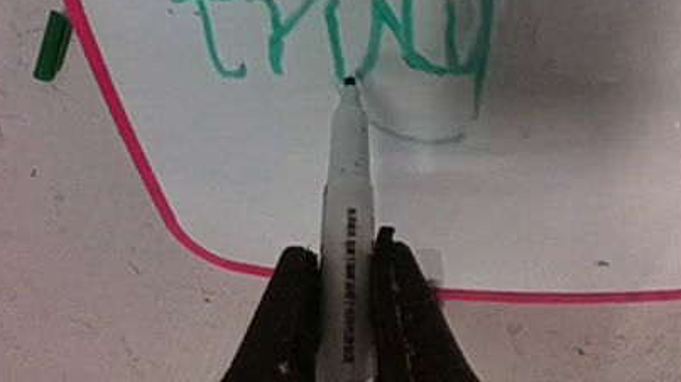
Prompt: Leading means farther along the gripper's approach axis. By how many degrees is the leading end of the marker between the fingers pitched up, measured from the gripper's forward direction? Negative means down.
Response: -5

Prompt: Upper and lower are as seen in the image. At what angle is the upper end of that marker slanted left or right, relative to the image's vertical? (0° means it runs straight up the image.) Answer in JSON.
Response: {"direction": "right", "degrees": 1}

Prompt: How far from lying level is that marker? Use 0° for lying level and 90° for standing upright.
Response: 39°

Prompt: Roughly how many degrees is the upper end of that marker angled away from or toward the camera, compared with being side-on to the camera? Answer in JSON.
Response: {"direction": "away", "degrees": 47}

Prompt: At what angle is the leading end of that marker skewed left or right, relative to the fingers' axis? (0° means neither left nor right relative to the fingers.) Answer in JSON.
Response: {"direction": "right", "degrees": 1}

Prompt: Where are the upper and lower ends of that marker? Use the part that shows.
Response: (350, 78) and (344, 381)

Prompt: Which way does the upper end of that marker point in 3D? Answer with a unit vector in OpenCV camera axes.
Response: [0.02, -0.68, 0.73]

